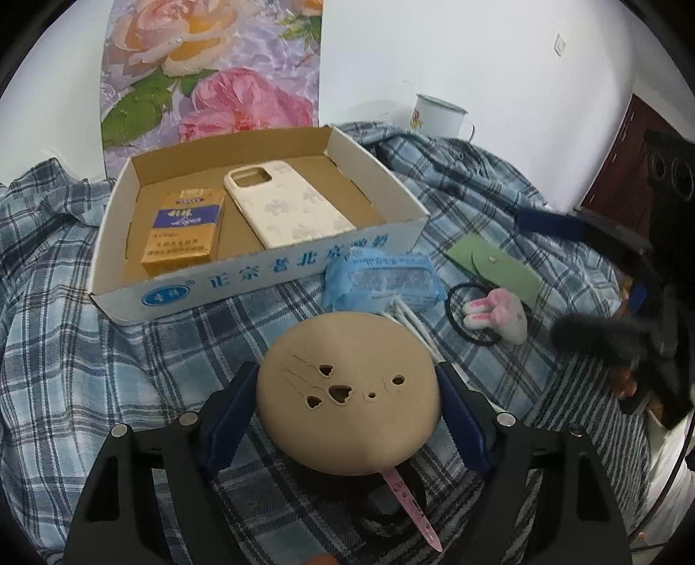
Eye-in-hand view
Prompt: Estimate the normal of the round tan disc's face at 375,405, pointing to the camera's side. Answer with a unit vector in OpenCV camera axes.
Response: [0.05, -0.79, -0.61]

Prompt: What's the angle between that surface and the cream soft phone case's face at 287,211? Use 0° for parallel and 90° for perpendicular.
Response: 16°

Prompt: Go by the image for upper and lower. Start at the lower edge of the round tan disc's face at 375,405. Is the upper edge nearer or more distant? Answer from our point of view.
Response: More distant

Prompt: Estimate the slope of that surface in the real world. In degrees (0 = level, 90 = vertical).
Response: 13°

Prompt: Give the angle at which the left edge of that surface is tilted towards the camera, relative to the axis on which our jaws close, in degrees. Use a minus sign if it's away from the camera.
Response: 2

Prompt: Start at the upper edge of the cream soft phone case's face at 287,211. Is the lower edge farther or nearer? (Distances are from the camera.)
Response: Nearer

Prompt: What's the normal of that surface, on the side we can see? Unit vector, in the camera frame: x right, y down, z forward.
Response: [0.21, -0.61, -0.76]

